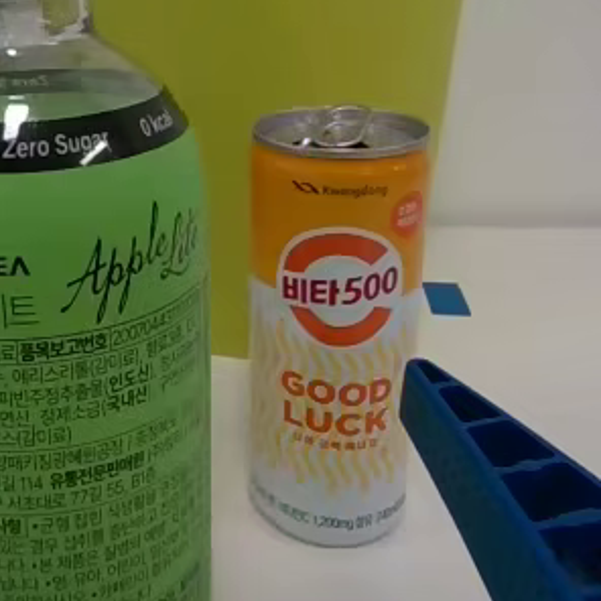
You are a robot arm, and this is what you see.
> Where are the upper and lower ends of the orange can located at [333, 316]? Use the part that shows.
[340, 106] and [323, 544]
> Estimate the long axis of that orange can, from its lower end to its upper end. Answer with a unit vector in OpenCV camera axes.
(0.04, -0.90, -0.44)
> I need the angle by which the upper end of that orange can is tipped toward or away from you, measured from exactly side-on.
29° toward me.
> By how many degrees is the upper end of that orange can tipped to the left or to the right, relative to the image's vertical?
2° to the right.
